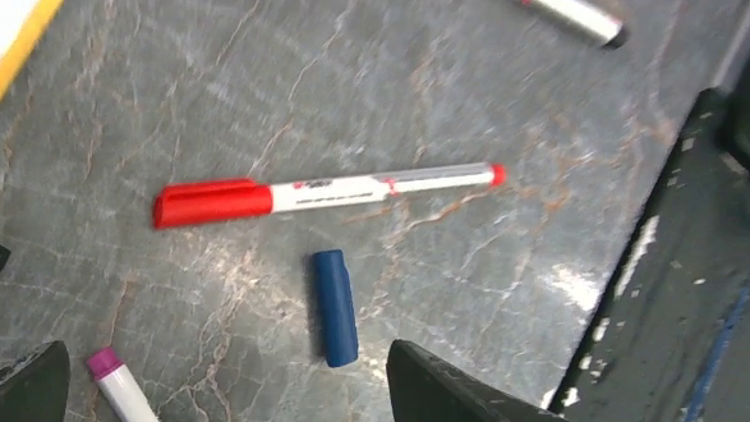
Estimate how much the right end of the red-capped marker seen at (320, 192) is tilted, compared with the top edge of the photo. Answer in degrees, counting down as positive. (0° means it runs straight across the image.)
-7
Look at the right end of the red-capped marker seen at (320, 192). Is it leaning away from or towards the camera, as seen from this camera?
away
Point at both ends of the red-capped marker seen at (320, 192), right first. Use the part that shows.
(505, 171) and (152, 212)
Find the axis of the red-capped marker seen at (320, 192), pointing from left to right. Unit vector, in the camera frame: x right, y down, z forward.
(0.86, -0.10, 0.50)
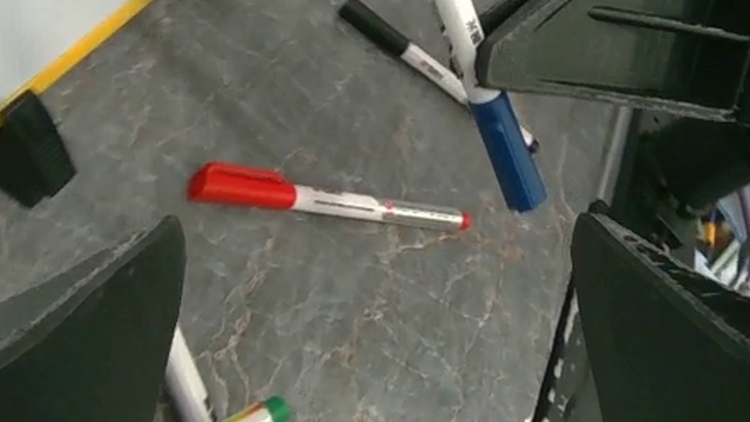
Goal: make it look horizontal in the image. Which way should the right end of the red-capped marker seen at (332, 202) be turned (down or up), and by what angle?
turn it up by 9 degrees
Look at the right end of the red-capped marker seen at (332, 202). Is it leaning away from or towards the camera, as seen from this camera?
away
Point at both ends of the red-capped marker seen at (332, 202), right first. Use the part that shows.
(471, 225) and (190, 178)
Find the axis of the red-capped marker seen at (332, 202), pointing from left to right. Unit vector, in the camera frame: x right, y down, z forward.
(0.76, 0.13, 0.64)
